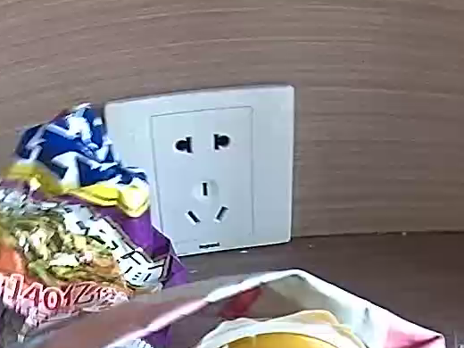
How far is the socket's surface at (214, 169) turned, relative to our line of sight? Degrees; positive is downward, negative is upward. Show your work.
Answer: Normal (right, down, forward): [0.15, 0.28, -0.95]
Result: 16
